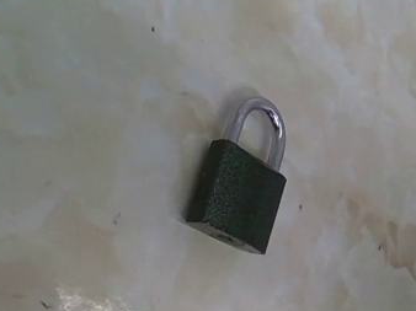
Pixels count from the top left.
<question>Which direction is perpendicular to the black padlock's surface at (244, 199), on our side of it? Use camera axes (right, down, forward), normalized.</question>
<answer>[0.62, -0.04, -0.79]</answer>
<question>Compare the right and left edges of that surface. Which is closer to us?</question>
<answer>the left edge</answer>
